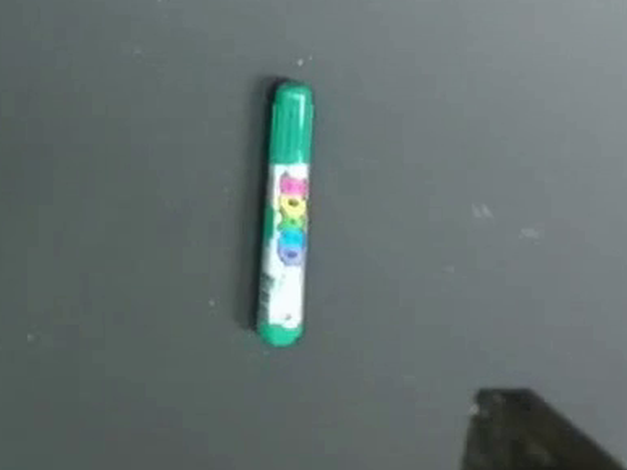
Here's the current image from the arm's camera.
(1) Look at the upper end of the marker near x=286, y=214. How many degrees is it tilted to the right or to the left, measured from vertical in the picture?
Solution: Right by 3 degrees
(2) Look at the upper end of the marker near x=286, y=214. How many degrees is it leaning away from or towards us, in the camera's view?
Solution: Towards by 18 degrees
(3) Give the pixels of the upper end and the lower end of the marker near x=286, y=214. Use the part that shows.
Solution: x=292, y=81 and x=279, y=345
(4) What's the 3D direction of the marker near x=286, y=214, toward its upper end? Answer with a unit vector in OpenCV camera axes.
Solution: x=0.05, y=-0.94, z=-0.32
